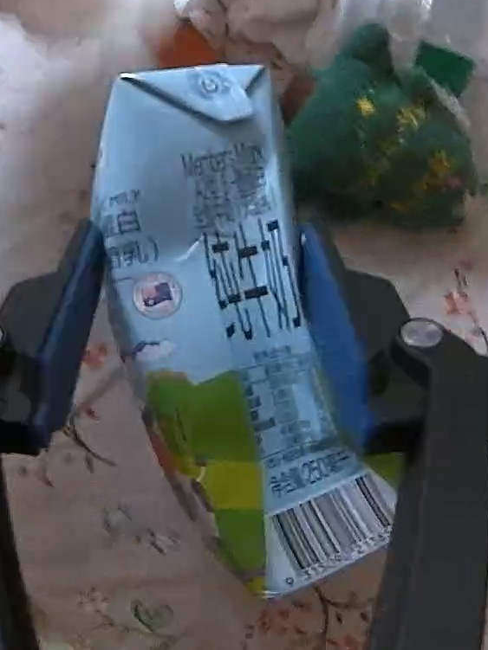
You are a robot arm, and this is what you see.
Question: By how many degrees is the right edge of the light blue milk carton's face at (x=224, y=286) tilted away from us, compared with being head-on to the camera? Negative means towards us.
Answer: 3

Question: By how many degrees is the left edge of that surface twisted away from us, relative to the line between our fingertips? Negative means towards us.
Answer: 0

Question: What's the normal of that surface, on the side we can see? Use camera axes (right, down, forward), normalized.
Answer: (0.08, 0.00, -1.00)

